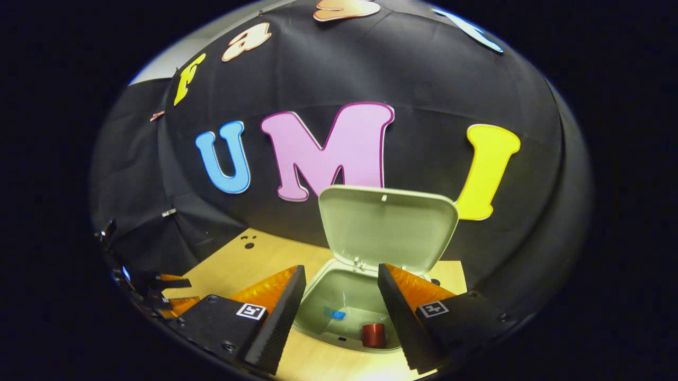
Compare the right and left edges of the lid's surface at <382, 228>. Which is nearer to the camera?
The right edge.
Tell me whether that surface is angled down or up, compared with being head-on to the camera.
Down.
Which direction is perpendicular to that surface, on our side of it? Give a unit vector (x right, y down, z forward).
x=-0.42, y=0.50, z=-0.76
